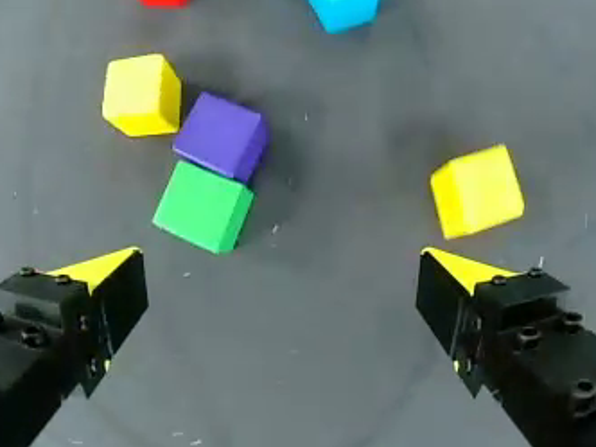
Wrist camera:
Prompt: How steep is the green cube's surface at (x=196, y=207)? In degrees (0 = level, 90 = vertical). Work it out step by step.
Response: Normal (right, down, forward): (-0.03, -0.06, -1.00)
Up: (-0.04, -0.08, -1.00)
Result: 2 degrees

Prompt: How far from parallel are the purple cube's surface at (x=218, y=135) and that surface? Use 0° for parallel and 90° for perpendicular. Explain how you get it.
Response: Normal (right, down, forward): (-0.03, -0.08, -1.00)
Other normal: (-0.03, -0.06, -1.00)
Result: 2 degrees

